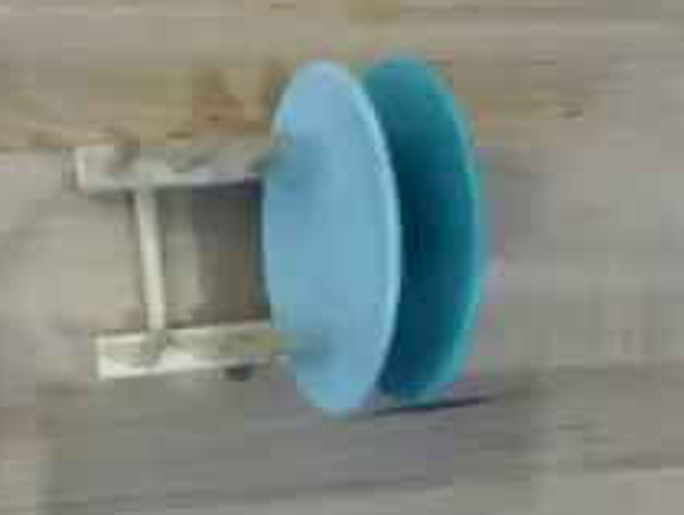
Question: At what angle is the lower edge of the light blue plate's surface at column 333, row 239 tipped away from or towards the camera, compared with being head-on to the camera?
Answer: 5° away

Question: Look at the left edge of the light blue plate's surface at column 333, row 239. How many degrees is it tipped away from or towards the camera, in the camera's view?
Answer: 68° away

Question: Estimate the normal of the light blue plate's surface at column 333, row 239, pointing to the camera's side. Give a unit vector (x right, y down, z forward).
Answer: x=-0.92, y=0.04, z=-0.38

